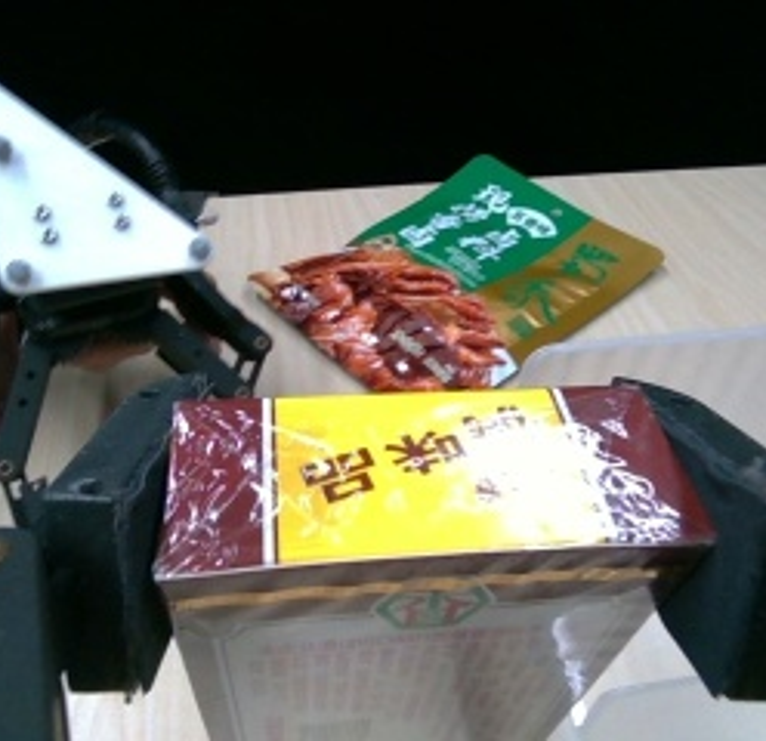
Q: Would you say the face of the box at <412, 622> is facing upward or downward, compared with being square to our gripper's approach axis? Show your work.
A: Normal (right, down, forward): [0.15, 0.68, -0.71]
Fingers: [-0.07, -0.31, 0.95]
Result: down
